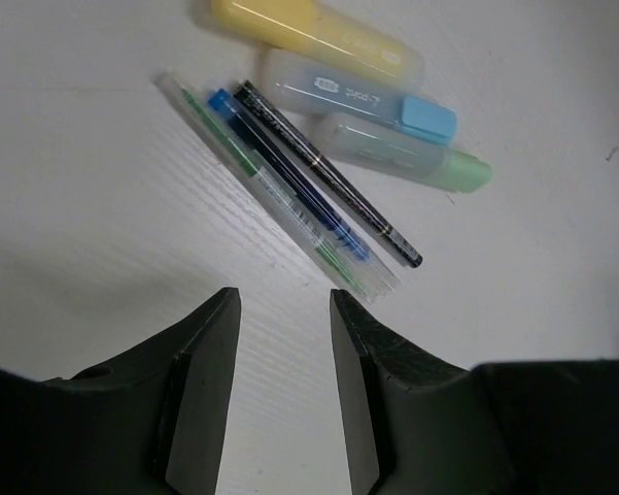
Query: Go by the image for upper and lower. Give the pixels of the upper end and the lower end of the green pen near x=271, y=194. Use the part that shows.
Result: x=162, y=75 and x=370, y=302
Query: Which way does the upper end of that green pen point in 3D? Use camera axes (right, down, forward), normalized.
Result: x=-0.61, y=-0.65, z=-0.45
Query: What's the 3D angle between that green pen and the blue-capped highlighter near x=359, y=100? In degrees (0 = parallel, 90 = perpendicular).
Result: 37°.
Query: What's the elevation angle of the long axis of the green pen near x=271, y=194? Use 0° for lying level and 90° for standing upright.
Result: 0°.
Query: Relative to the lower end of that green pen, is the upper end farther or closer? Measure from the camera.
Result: Closer.
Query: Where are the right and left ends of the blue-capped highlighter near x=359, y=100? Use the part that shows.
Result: x=457, y=128 and x=262, y=73
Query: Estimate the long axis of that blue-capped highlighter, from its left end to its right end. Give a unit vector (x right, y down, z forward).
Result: x=0.89, y=0.08, z=0.45
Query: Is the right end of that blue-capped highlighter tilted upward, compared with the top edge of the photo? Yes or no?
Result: No.
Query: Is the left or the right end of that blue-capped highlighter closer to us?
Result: The left end.
